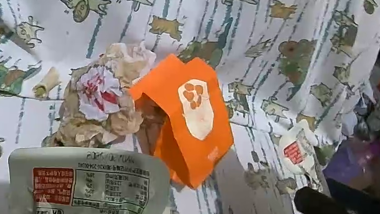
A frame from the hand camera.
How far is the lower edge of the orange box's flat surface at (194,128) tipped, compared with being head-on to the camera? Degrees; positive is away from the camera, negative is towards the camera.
-4
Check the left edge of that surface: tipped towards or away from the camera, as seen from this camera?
Towards.
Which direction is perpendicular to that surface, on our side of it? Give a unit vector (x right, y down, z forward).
(0.78, -0.11, -0.61)
